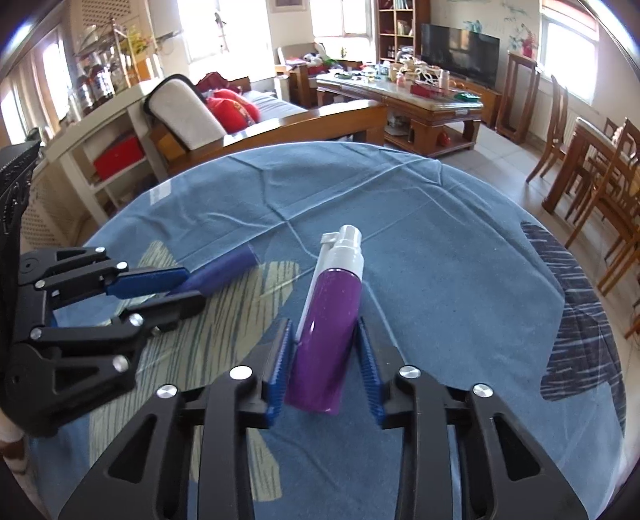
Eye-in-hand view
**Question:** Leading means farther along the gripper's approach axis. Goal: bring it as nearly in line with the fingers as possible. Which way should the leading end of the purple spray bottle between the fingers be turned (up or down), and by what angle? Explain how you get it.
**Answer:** Ends: upper [345, 224]; lower [307, 412]
Axis, lower to upper (right, down, forward): [0.20, -0.79, 0.58]
Fingers: [0.00, -0.22, 0.98]
Result: Turn it down by 41 degrees.

